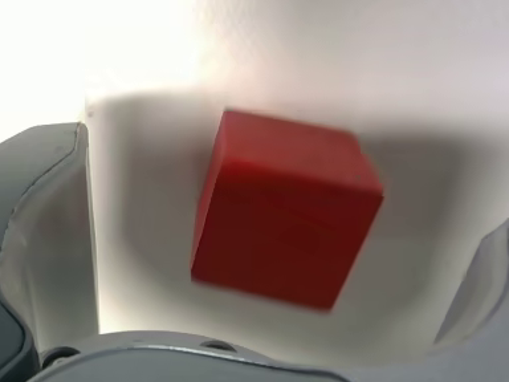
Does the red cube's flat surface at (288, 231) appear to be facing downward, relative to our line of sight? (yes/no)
yes
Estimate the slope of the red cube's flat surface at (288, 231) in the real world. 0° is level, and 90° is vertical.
6 deg
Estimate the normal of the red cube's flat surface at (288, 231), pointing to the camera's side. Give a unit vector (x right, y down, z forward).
x=0.06, y=0.38, z=-0.92
